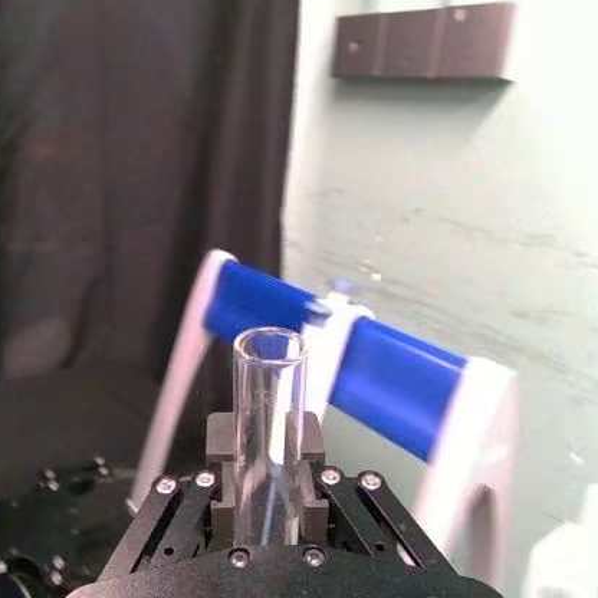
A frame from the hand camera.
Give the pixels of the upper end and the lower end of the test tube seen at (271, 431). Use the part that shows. (276, 328) and (265, 546)
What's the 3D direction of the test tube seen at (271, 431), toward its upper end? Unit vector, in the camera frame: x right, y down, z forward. x=0.06, y=-0.97, z=-0.24
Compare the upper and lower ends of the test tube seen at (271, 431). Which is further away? Lower.
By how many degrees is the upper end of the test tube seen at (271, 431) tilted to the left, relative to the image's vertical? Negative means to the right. -3
